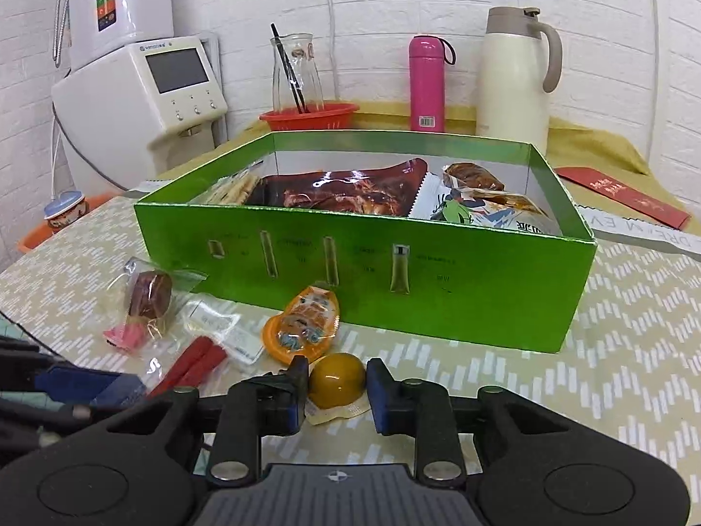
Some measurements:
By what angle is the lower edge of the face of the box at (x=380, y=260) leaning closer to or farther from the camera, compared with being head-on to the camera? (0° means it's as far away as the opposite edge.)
32° farther
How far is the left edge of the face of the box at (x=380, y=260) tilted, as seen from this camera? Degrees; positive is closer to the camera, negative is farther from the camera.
-16
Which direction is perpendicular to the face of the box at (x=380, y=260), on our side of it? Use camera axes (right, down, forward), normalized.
(-0.31, 0.52, -0.80)
